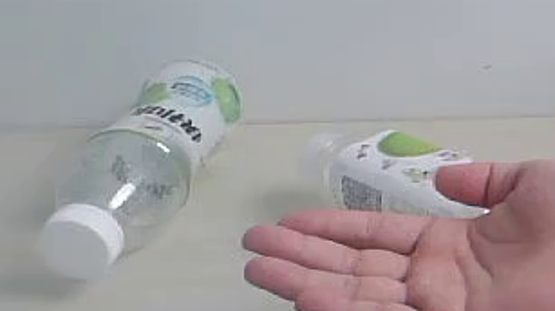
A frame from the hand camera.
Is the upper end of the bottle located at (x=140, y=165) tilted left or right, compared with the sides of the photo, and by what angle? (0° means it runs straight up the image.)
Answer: right by 37 degrees
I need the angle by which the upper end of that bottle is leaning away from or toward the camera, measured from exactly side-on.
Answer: away by 47 degrees
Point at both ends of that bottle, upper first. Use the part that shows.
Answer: (x=215, y=65) and (x=59, y=273)
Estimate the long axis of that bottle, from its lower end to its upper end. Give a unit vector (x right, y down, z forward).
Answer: [0.29, -0.57, 0.77]
